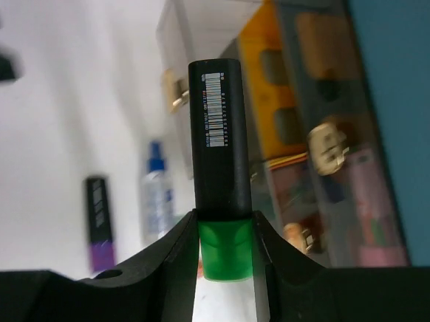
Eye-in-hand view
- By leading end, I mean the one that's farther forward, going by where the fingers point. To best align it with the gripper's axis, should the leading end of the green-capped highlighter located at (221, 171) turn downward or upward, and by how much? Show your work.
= Ends: upper (212, 59); lower (230, 281)
Axis, lower to upper (right, down, forward): x=-0.08, y=-1.00, z=-0.01
Fingers: x=0.04, y=-0.72, z=0.69
Result: Turn it 44° down
